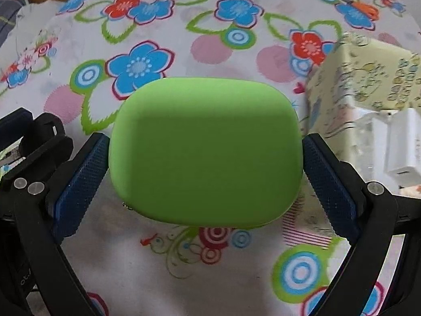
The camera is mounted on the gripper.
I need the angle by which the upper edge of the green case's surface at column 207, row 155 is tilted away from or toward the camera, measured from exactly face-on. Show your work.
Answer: Normal (right, down, forward): x=0.04, y=-0.19, z=-0.98
Result: away from the camera by 11 degrees
